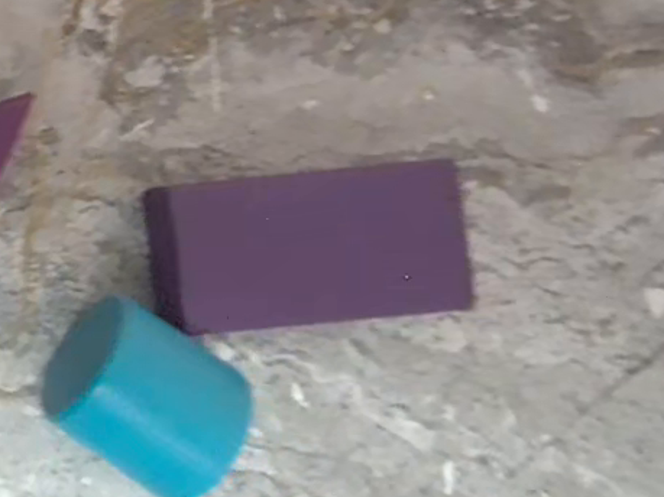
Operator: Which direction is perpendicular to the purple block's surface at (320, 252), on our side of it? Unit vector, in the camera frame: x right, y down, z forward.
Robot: (0.47, 0.04, -0.88)
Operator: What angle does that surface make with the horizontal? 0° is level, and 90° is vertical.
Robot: 2 degrees
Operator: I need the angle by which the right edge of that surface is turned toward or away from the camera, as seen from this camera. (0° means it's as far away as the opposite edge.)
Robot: 27 degrees away
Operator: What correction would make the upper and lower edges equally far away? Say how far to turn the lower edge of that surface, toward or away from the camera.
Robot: Turn it 3 degrees toward the camera
